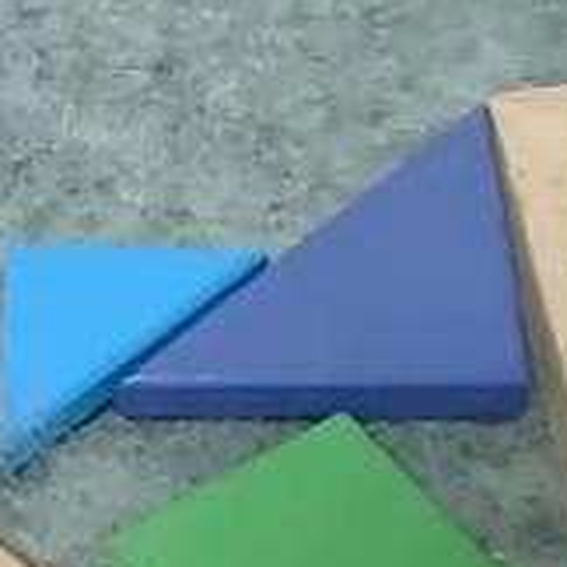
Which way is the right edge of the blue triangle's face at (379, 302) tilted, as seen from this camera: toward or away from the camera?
Away
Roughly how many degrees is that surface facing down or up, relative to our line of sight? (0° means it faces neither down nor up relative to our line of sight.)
41 degrees up
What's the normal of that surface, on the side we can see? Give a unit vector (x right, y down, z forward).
x=0.16, y=-0.65, z=-0.75
